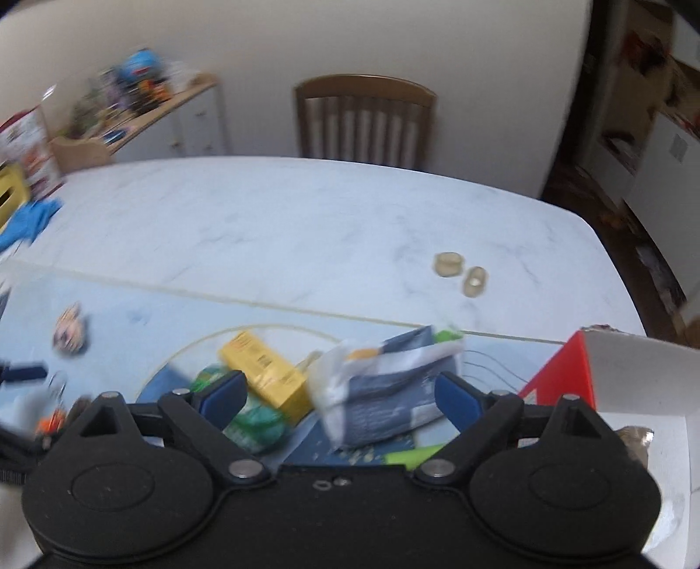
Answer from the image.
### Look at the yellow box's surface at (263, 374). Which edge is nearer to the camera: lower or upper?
the lower edge

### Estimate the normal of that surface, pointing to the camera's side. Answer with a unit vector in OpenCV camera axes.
[0.01, -0.69, -0.73]

